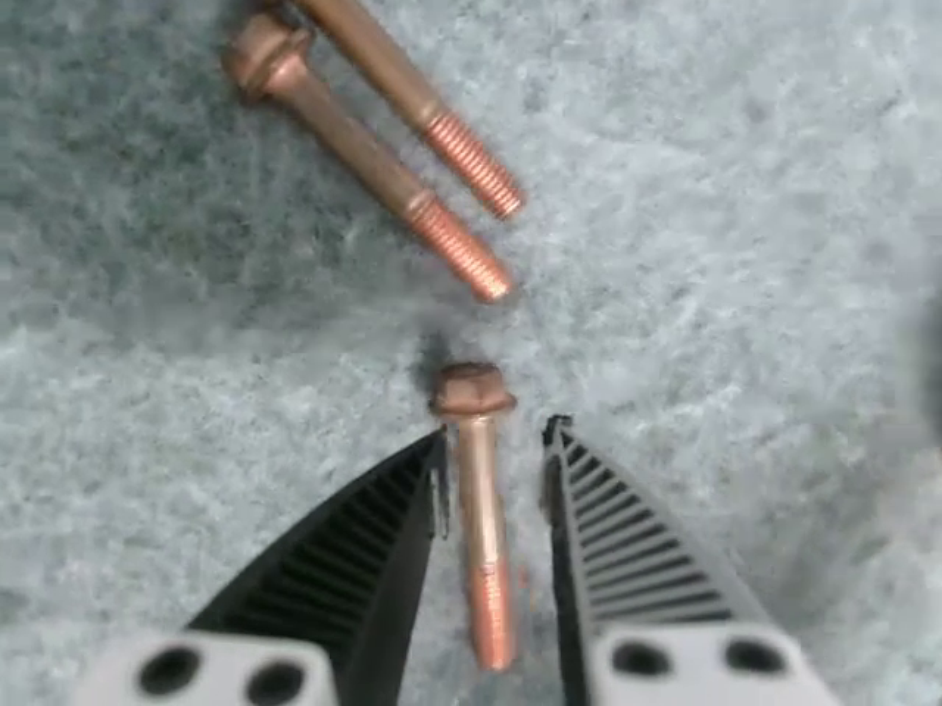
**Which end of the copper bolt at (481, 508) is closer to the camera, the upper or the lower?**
Upper

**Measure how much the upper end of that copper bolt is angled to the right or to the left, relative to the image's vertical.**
5° left

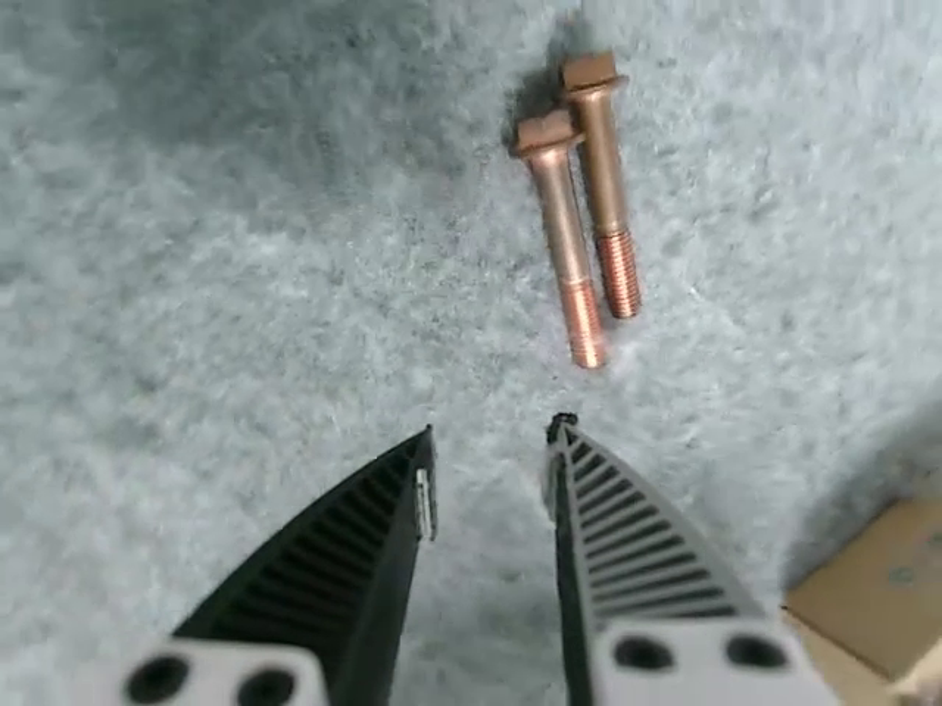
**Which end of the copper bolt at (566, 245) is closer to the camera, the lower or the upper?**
Upper

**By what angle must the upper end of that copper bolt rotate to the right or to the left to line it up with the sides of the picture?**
Turn it 12° right

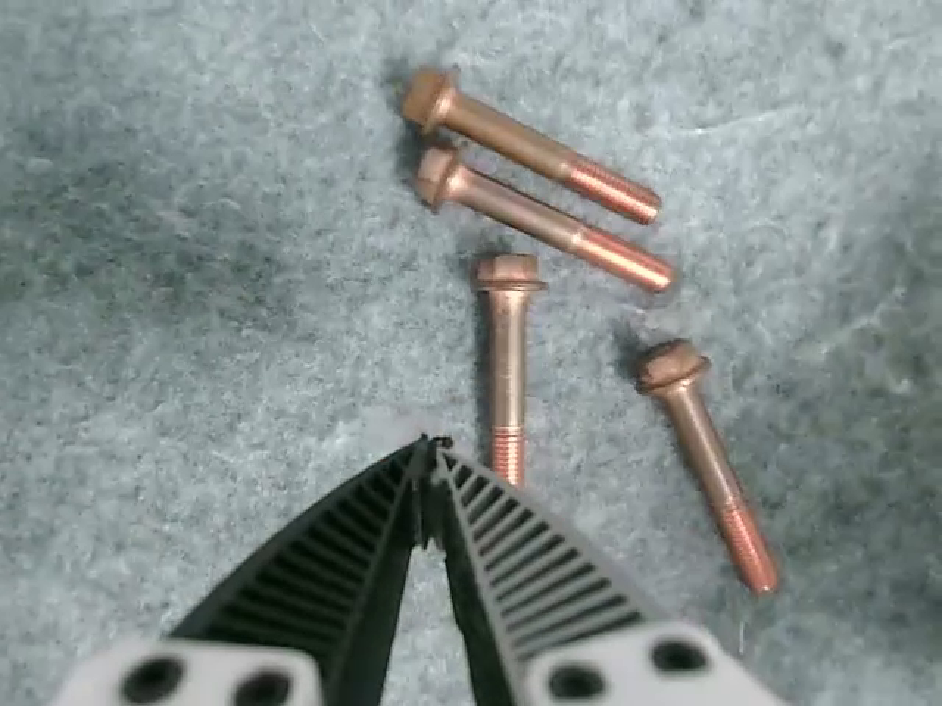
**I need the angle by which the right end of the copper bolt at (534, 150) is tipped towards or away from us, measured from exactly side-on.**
4° away

